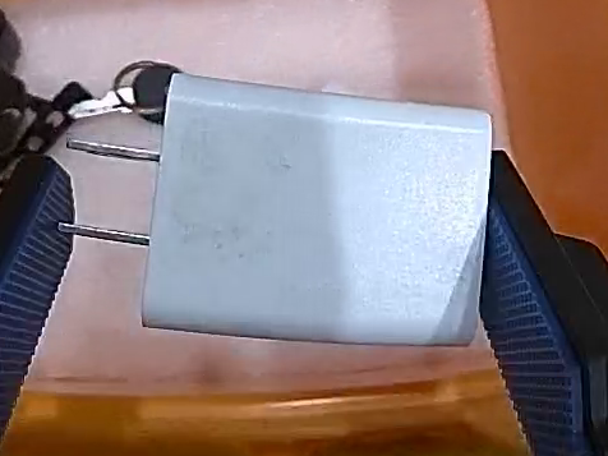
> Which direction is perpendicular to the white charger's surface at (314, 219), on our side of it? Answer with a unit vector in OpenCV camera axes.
(0.08, 0.05, -1.00)
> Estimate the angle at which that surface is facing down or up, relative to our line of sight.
2 deg down
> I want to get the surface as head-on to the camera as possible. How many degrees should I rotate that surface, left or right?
turn it 5 deg left
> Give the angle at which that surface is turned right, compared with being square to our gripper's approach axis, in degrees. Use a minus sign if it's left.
1
